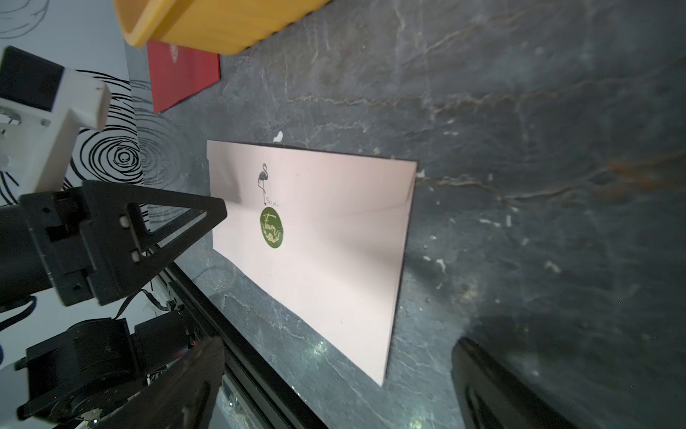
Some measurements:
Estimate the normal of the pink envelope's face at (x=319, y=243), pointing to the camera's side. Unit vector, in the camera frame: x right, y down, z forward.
(-0.65, 0.15, -0.74)
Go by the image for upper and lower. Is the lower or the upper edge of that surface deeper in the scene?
The lower edge
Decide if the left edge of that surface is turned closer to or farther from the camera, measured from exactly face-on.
Farther from the camera
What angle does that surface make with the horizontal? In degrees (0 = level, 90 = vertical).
0 degrees
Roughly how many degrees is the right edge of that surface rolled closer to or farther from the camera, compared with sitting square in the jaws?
Closer to the camera by 42 degrees
